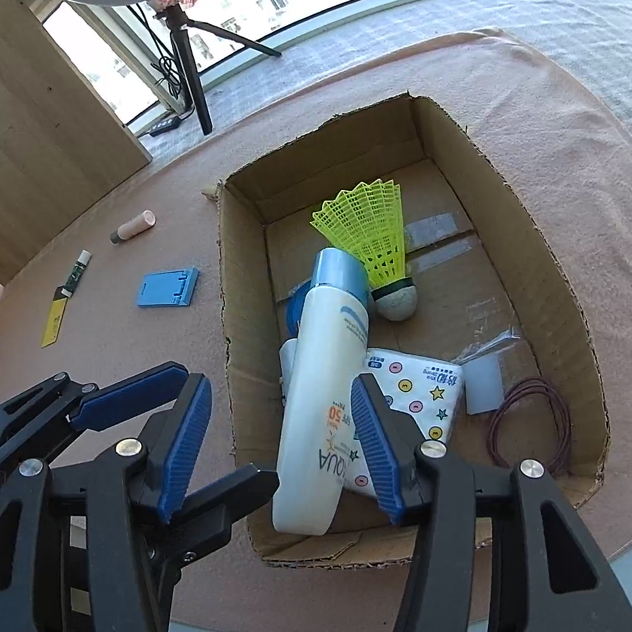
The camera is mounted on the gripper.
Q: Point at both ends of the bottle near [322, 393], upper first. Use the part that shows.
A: [342, 249] and [295, 534]
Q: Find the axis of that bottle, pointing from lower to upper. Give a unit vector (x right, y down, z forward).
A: [0.14, -0.88, 0.45]
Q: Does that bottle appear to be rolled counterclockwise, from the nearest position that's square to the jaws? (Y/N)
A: N
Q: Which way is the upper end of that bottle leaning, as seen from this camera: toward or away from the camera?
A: Away.
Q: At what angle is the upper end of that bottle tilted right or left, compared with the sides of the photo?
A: Right by 9 degrees.
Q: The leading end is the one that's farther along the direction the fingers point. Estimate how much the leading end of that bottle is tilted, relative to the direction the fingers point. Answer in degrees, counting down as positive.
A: -45
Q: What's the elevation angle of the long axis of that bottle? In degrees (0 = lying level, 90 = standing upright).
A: 7 degrees.
